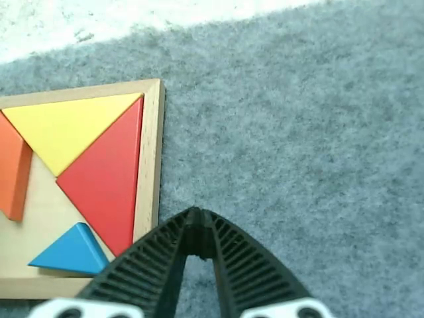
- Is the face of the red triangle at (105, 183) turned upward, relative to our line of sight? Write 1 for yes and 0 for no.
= 1
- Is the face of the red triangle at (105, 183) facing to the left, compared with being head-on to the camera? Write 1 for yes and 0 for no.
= 1
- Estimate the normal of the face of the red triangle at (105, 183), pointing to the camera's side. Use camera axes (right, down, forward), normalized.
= [-0.20, -0.30, -0.93]
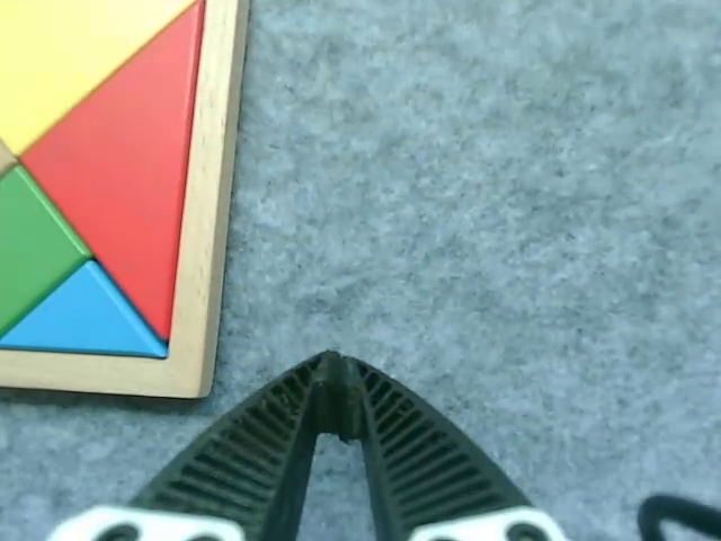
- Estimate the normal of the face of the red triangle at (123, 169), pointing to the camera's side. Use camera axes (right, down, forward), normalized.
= [-0.10, -0.14, -0.99]
